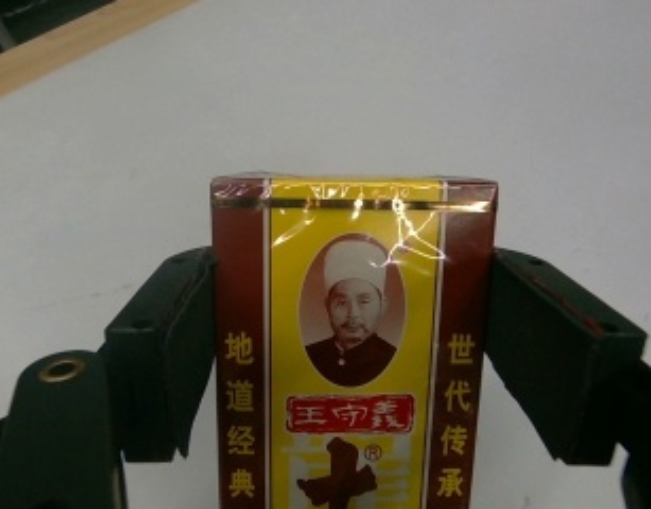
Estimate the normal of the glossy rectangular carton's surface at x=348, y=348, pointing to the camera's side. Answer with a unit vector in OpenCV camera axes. [0.04, 0.14, -0.99]
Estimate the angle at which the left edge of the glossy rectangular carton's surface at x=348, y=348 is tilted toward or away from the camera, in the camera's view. 6 deg toward.
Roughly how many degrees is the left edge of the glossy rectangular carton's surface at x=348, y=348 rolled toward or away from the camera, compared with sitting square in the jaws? 0 deg.
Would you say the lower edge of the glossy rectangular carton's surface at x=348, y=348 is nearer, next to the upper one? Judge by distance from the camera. Nope.
